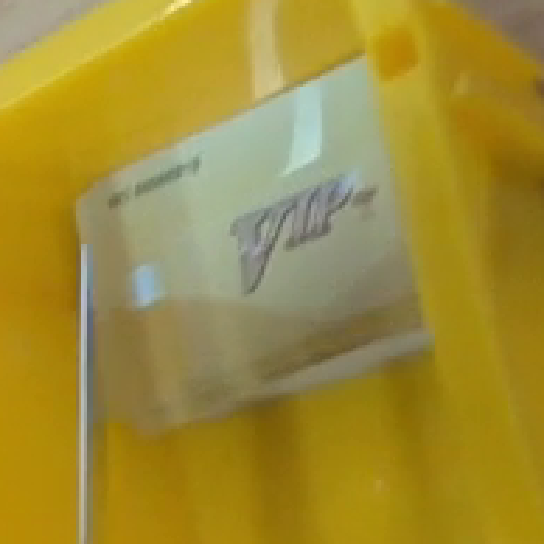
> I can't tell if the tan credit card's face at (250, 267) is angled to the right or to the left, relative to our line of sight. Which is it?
To the left
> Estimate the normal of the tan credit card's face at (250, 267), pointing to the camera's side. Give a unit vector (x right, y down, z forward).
x=-0.49, y=-0.09, z=-0.87
